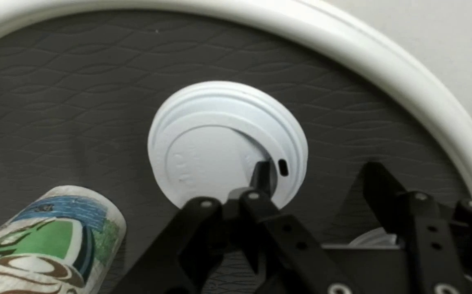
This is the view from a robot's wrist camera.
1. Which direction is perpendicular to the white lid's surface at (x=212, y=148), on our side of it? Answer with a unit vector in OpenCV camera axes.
(-0.17, 0.52, -0.84)
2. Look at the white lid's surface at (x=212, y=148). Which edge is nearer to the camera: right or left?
Right
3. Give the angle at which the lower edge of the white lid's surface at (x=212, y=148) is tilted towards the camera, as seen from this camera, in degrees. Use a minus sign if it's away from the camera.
-33
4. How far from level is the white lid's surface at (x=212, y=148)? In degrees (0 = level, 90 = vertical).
2°
